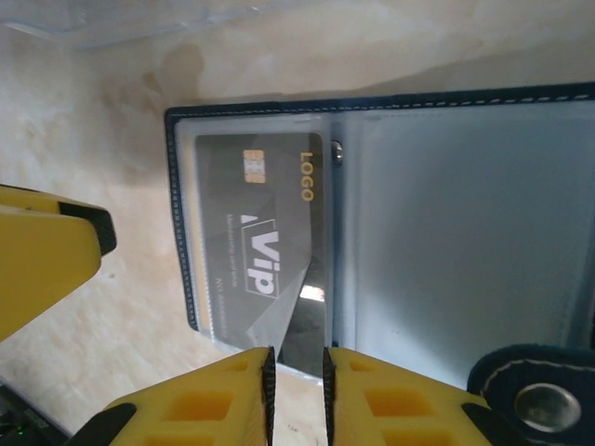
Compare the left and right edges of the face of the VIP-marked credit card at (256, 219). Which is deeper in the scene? left
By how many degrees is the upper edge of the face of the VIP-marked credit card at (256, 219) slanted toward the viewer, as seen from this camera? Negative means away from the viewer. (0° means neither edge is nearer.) 11
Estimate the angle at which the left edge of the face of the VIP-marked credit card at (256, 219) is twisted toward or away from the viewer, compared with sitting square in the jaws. away by 35°
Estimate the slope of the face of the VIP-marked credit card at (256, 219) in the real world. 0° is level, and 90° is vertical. 4°
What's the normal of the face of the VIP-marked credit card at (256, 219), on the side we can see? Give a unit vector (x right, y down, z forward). [-0.57, 0.15, -0.81]
